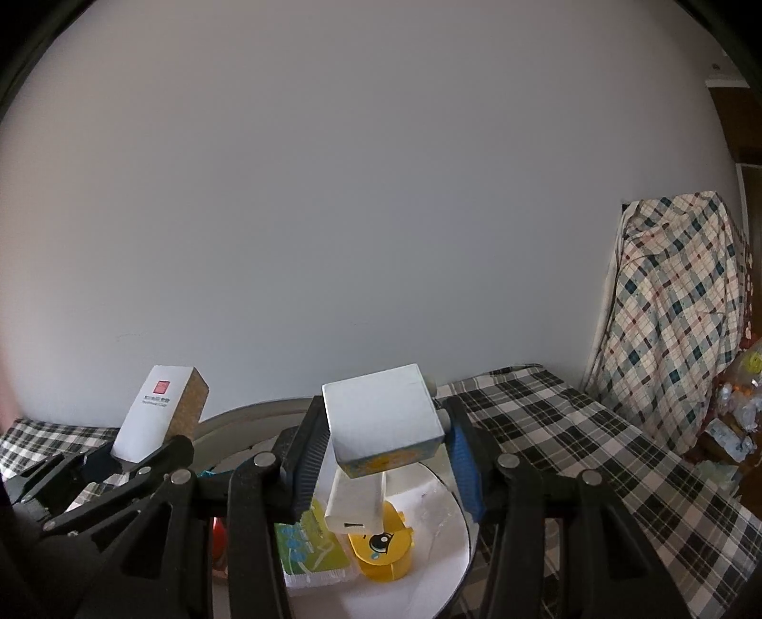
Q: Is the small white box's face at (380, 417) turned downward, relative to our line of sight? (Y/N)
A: N
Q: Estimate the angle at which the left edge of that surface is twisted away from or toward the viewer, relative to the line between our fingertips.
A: 1° away from the viewer.
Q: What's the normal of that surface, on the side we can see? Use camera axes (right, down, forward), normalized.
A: (-0.02, -0.71, -0.70)
